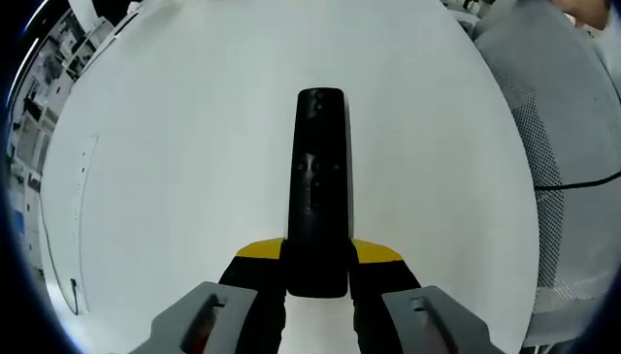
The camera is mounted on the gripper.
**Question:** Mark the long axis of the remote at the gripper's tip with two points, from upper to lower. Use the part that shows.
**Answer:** (321,88) and (318,297)

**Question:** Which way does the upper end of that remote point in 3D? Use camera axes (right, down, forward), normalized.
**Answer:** (0.03, -0.96, 0.26)

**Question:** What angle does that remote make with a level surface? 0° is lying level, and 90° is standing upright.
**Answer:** 1 degree

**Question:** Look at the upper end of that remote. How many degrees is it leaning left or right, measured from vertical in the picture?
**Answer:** 1 degree right

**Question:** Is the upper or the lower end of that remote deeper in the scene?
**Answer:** Upper

